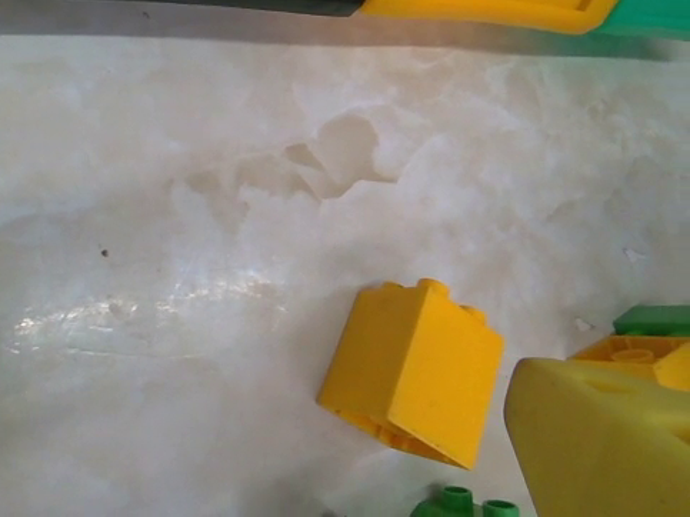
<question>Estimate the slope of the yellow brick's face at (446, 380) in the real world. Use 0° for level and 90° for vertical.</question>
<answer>1°</answer>
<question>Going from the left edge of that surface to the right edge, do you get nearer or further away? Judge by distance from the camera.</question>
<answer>further away</answer>
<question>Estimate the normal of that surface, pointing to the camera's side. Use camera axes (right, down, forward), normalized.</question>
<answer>(0.58, -0.11, -0.81)</answer>
